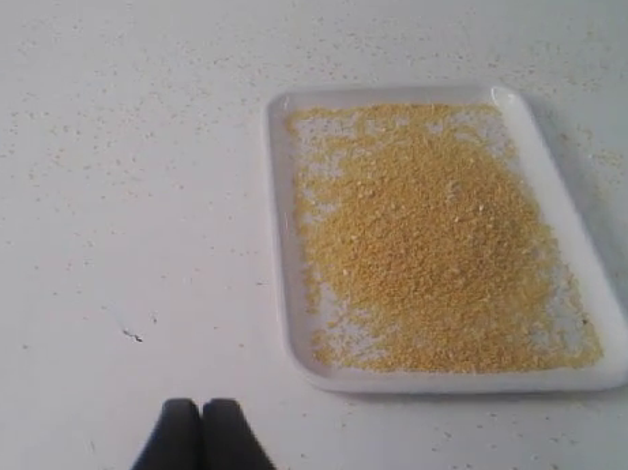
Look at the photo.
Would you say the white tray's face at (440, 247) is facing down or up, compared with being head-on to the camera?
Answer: up
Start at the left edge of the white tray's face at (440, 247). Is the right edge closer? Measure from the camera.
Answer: no
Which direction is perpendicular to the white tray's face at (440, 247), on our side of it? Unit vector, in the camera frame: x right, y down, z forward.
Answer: x=0.09, y=-0.66, z=-0.75
